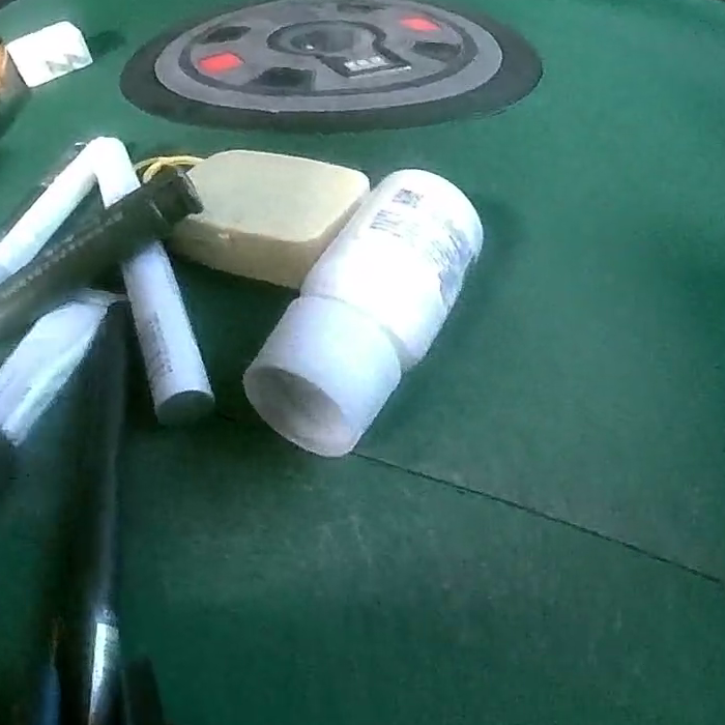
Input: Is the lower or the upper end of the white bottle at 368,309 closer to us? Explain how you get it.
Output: Ends: lower 285,438; upper 445,179
Axis, upper to lower (right, down, forward): x=-0.47, y=0.74, z=-0.48
Result: the lower end
